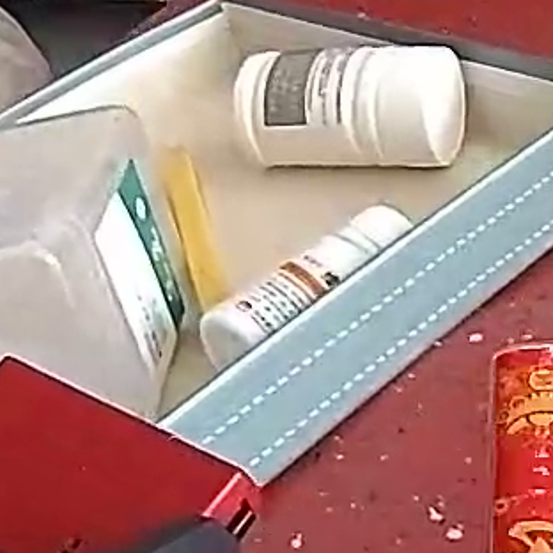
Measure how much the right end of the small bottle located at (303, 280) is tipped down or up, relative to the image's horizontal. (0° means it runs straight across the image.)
up by 35°
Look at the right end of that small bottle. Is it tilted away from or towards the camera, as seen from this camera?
away
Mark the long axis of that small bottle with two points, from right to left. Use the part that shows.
(403, 210) and (204, 351)
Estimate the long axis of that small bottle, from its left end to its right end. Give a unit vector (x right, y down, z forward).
x=0.74, y=-0.51, z=0.42
